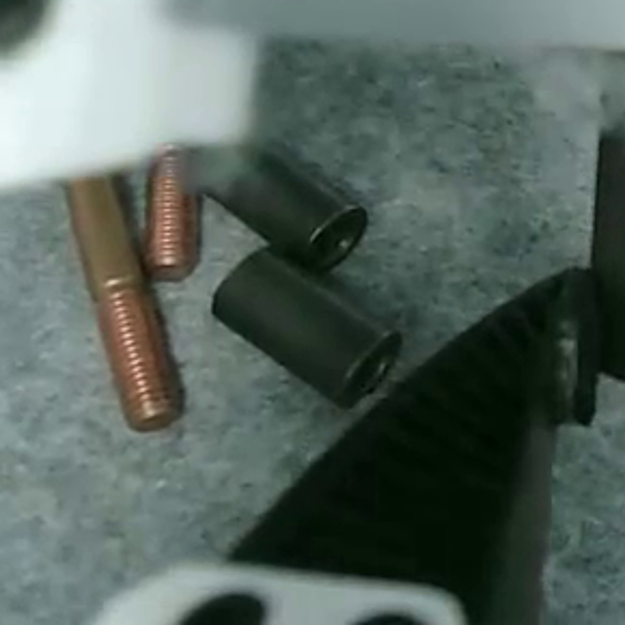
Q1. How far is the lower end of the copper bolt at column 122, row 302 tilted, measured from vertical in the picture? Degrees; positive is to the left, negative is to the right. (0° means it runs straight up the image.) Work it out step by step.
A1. Ends: lower column 162, row 427; upper column 83, row 178
Result: -18

